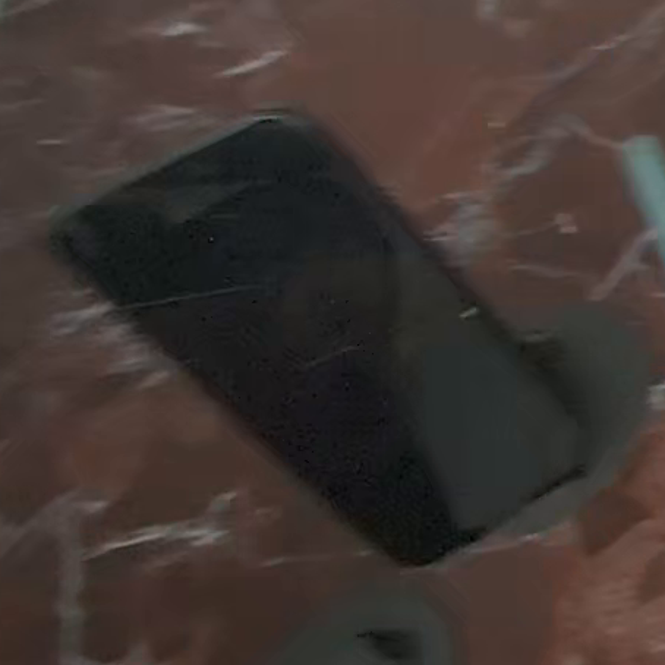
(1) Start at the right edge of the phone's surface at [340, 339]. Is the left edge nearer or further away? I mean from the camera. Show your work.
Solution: Normal (right, down, forward): [-0.30, 0.46, -0.84]
Result: further away
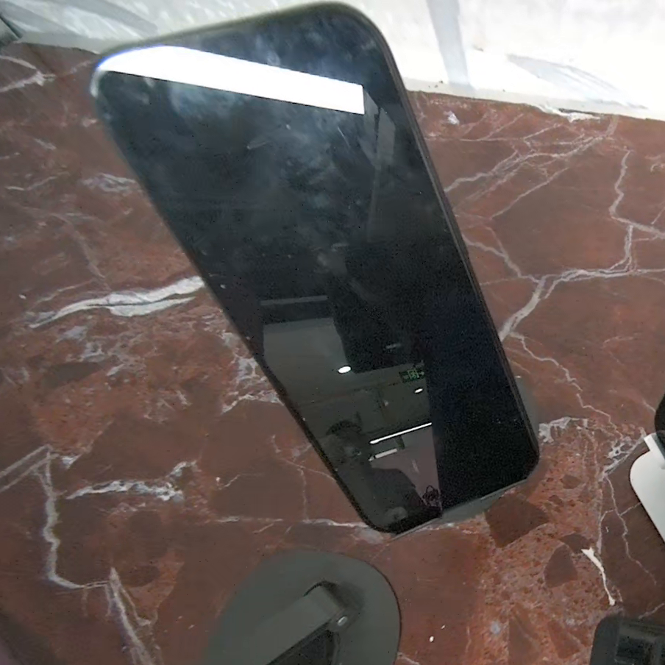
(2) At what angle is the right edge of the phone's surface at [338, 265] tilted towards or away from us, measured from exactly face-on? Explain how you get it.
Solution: Normal (right, down, forward): [-0.13, 0.29, -0.95]
Result: 7° towards us
